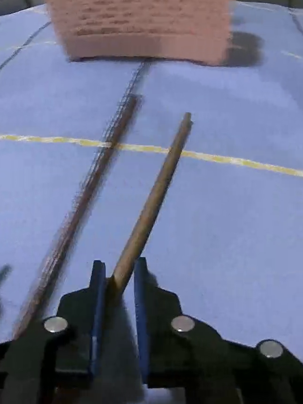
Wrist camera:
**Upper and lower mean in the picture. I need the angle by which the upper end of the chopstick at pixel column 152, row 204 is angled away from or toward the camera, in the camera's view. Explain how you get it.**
Ends: upper column 190, row 113; lower column 112, row 293
Axis, lower to upper (right, down, forward): [0.35, -0.79, 0.50]
Result: Away by 34 degrees

